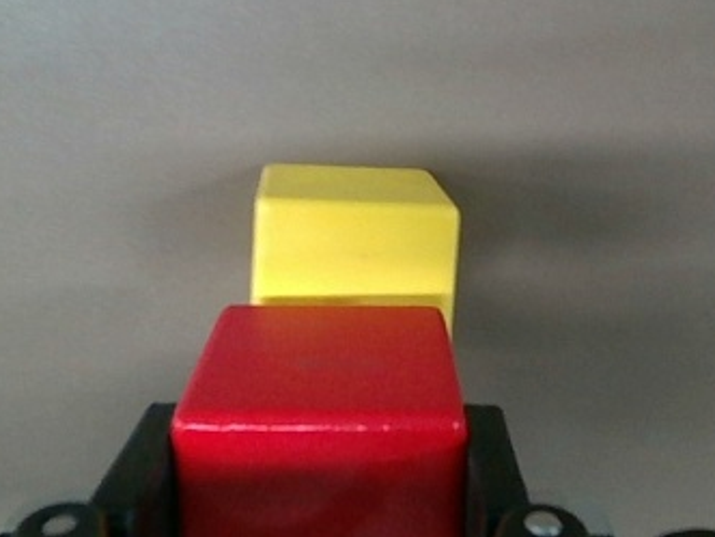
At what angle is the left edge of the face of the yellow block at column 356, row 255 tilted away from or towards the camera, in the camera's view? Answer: towards by 5 degrees
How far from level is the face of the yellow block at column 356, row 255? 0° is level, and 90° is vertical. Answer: 7 degrees
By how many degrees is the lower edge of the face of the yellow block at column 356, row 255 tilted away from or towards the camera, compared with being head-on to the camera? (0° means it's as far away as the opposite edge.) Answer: away by 10 degrees
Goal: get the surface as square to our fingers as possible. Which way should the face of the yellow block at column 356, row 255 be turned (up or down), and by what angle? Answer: turn it down by 3 degrees
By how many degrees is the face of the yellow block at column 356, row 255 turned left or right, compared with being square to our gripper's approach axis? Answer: right by 6 degrees
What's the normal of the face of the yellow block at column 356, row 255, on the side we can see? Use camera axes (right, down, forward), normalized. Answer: x=0.08, y=0.19, z=-0.98
